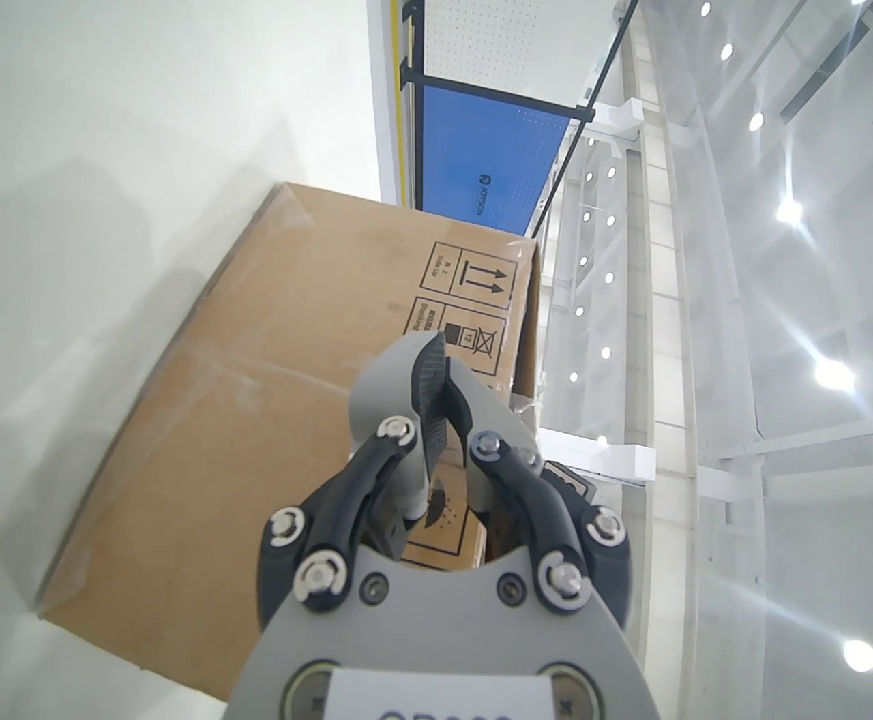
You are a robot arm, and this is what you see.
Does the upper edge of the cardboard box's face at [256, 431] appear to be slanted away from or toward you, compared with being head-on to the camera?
Away from me
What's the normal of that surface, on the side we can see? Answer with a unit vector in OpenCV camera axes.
x=0.05, y=-0.38, z=-0.92
